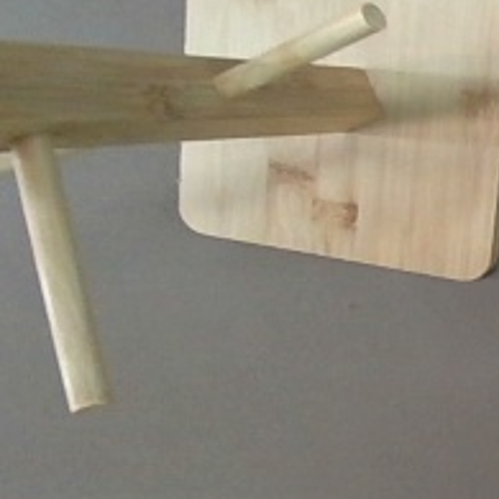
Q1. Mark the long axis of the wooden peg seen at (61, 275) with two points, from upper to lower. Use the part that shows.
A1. (27, 136) and (92, 408)

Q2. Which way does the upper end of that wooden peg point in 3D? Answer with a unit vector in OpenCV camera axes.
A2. (-0.18, -0.96, 0.20)

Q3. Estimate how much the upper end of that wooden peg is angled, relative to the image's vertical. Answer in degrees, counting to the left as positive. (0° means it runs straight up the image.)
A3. 13

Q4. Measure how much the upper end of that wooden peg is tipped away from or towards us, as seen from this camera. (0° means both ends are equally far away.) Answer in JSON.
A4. {"direction": "away", "degrees": 12}

